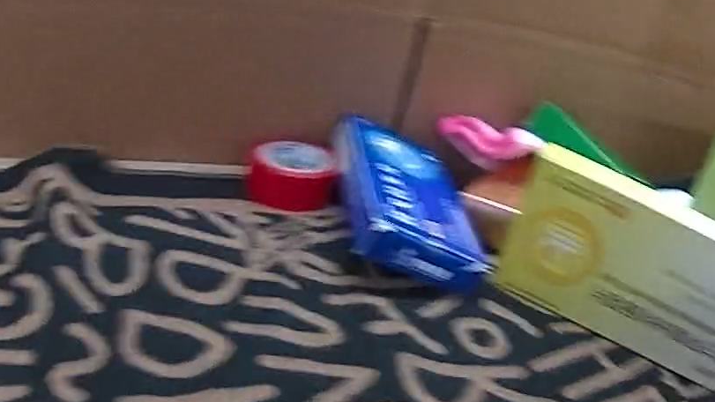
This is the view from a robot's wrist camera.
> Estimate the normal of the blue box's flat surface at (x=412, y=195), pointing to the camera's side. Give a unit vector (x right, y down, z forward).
[0.45, -0.78, -0.43]
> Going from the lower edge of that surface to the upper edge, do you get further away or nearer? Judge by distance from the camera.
Further away
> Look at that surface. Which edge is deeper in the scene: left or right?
The right edge
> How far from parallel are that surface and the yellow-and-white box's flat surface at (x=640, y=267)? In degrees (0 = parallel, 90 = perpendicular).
86°
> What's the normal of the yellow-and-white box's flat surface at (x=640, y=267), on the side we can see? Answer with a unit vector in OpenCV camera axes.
[-0.46, 0.29, -0.84]
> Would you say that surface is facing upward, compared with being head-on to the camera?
No
